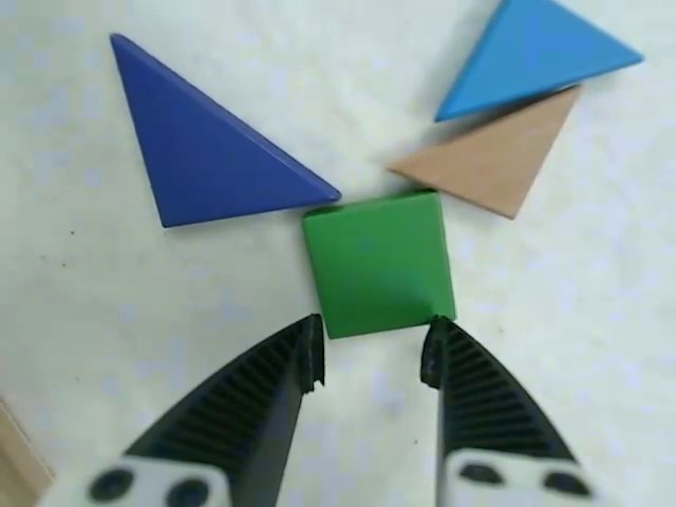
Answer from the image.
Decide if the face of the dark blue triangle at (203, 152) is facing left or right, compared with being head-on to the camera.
left
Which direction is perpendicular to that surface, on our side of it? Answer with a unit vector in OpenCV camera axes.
[-0.14, 0.32, -0.94]
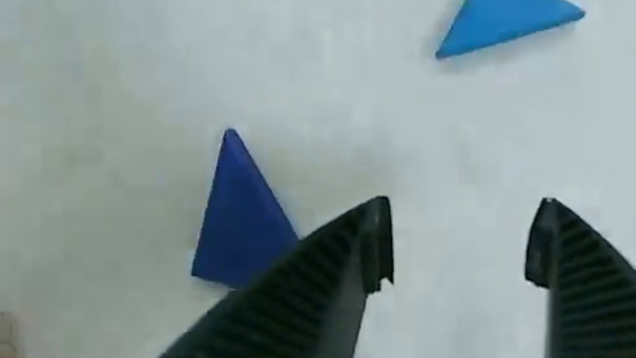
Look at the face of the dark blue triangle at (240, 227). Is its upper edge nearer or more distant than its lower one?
nearer
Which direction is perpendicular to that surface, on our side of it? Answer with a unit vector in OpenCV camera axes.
[-0.31, 0.10, -0.95]
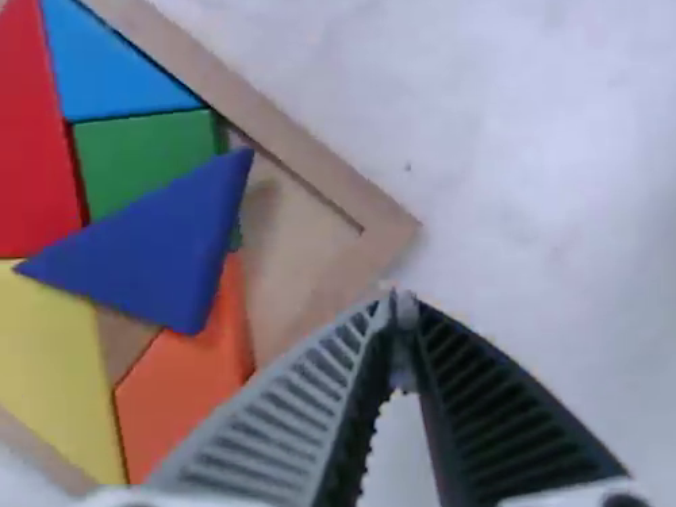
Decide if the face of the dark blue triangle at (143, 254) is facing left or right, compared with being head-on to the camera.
left
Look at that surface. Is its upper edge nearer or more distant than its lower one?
nearer
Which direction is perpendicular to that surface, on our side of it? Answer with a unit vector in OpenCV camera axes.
[-0.26, 0.22, -0.94]
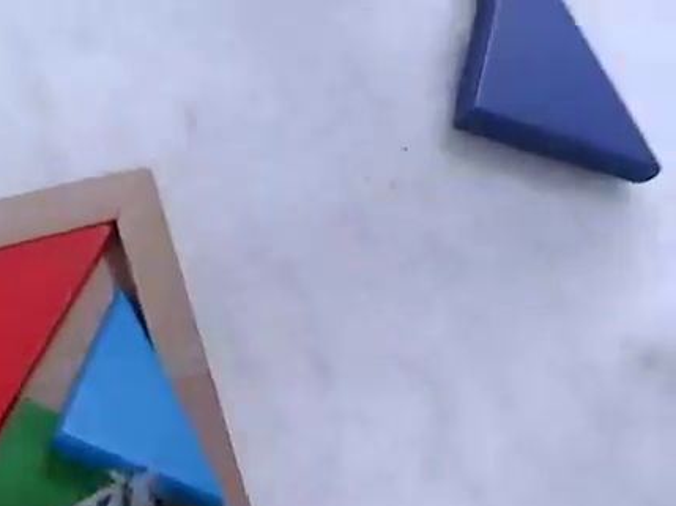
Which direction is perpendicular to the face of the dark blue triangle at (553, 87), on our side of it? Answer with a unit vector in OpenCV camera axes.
[0.33, -0.23, -0.92]
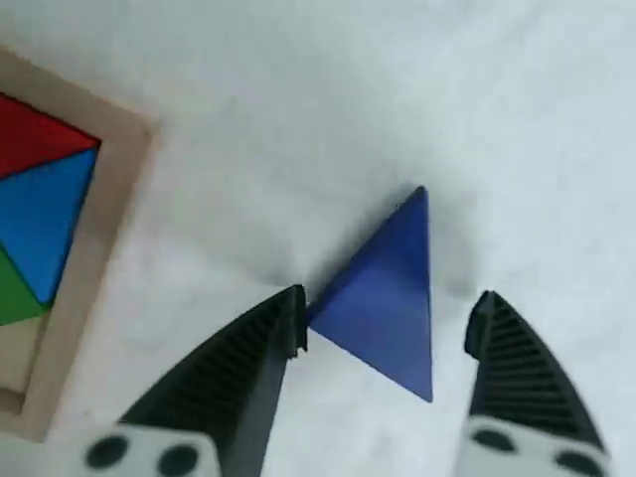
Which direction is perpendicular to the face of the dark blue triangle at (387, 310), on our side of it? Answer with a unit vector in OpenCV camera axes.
[-0.07, 0.43, -0.90]
